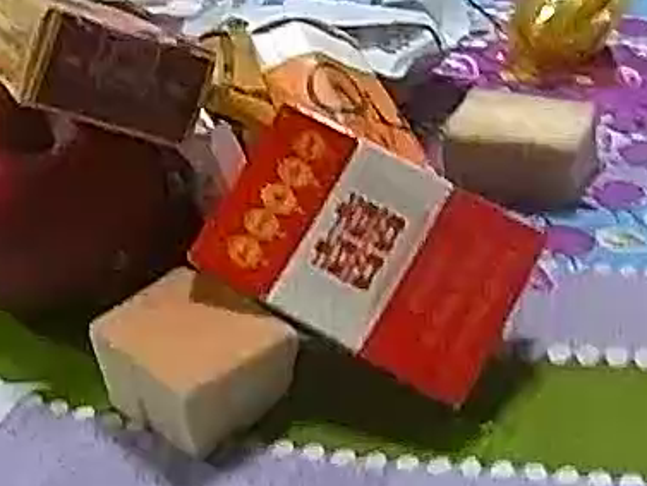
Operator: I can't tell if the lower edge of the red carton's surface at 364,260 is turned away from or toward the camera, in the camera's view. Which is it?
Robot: Toward the camera
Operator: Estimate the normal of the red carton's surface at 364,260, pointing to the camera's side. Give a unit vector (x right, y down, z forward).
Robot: [-0.08, -0.25, -0.96]
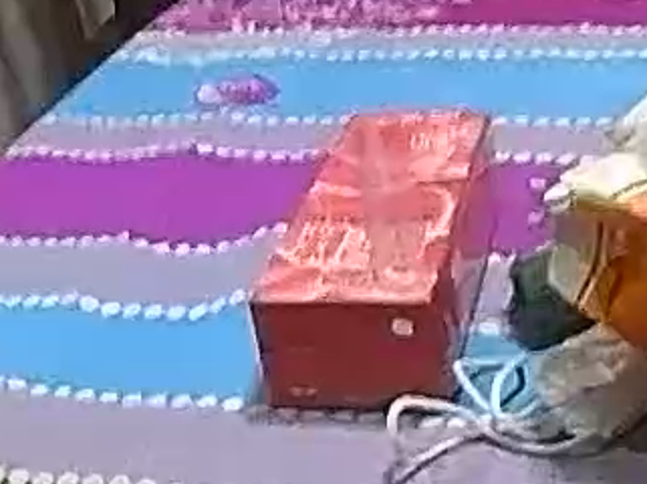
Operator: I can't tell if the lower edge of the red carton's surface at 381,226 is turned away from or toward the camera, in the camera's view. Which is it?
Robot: Toward the camera
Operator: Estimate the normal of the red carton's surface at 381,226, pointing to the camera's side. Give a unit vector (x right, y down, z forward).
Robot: [-0.16, -0.87, -0.47]
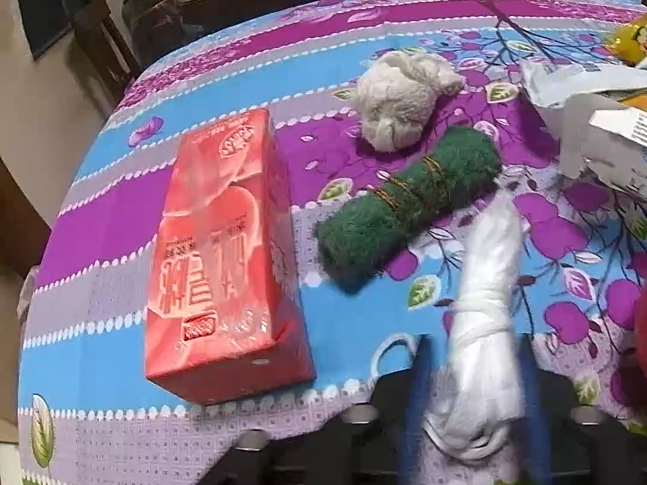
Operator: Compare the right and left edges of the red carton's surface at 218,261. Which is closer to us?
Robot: The right edge
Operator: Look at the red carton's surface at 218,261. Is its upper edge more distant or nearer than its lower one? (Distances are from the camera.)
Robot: More distant
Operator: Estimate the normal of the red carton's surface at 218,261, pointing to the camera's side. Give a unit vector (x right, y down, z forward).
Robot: [-0.26, -0.58, -0.77]
